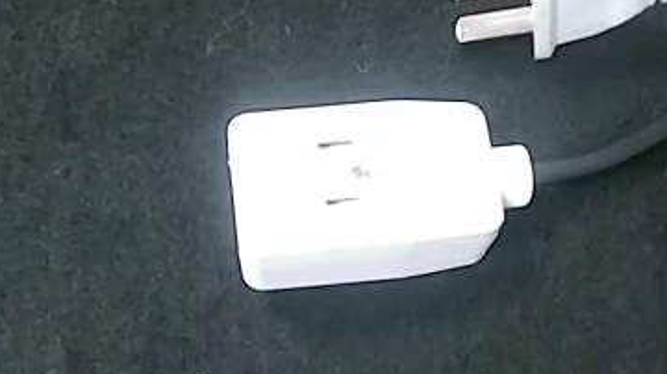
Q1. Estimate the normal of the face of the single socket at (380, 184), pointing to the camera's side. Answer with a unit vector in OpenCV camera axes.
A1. (0.10, -0.44, -0.89)

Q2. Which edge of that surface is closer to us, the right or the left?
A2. left

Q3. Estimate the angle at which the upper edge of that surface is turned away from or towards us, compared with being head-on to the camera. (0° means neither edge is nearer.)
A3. away by 27°

